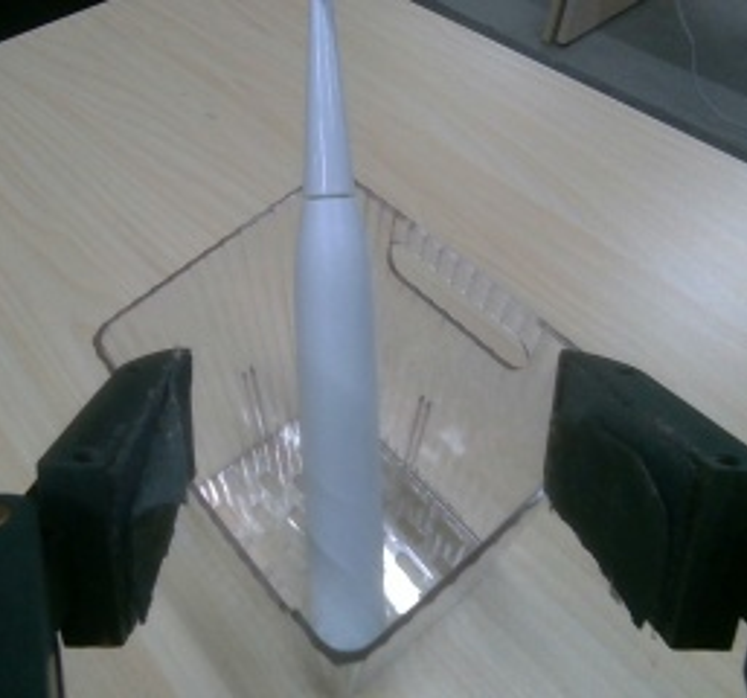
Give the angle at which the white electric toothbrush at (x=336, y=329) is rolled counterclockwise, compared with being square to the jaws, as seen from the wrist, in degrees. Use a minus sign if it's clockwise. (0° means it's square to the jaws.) 3
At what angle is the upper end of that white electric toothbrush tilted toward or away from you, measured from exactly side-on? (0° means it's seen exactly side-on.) Toward by 6°.
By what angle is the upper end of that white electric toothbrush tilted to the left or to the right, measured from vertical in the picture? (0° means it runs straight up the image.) Left by 3°.
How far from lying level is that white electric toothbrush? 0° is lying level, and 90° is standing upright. 42°.
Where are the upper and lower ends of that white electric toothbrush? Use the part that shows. (x=320, y=0) and (x=351, y=650)
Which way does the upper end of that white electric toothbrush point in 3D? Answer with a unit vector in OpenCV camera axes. x=-0.04, y=-0.99, z=-0.12
